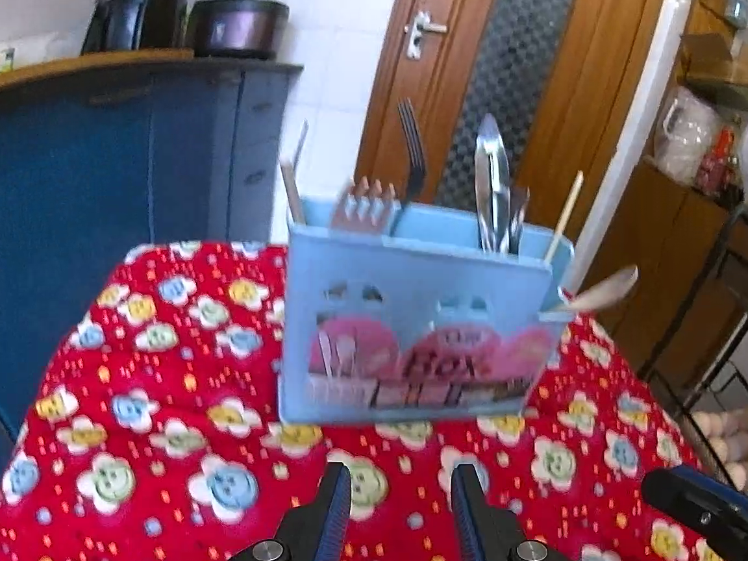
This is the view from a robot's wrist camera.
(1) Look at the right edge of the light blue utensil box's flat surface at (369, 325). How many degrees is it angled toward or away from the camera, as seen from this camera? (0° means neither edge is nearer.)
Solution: 4° away from the camera
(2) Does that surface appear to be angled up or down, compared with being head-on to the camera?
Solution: Down
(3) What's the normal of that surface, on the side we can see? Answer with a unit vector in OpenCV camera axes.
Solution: (0.06, 0.47, -0.88)
